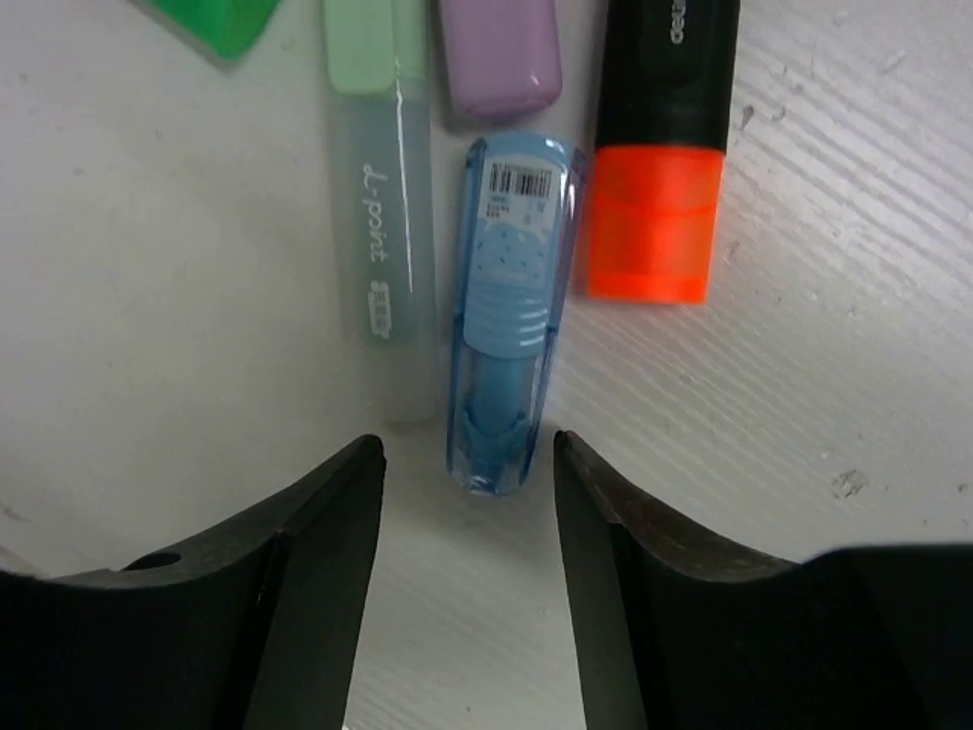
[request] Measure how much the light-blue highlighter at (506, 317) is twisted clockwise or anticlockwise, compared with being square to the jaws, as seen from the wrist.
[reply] 8° clockwise.
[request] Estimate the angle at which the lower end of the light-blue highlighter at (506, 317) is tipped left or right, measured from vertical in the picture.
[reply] 6° left.
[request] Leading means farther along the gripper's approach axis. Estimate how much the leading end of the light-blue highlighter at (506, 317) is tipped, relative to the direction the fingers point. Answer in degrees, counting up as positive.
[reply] 55
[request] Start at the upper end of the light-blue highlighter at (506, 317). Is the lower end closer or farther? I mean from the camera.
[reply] Farther.
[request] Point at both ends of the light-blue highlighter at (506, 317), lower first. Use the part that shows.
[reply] (486, 494) and (527, 132)
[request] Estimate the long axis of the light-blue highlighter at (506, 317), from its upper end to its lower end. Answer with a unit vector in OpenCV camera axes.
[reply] (-0.10, 0.96, 0.25)
